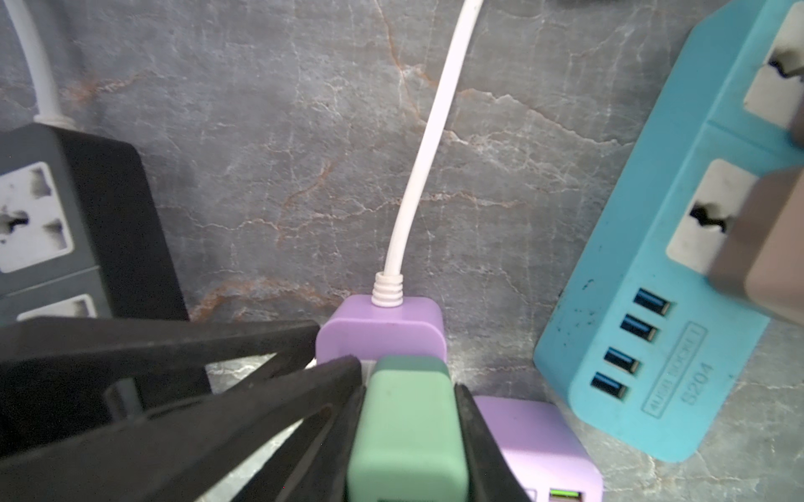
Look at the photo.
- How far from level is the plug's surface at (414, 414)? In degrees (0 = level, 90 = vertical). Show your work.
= Normal (right, down, forward): x=0.05, y=-0.99, z=-0.12
Up: x=-0.08, y=0.10, z=-0.99
Result: 89 deg.
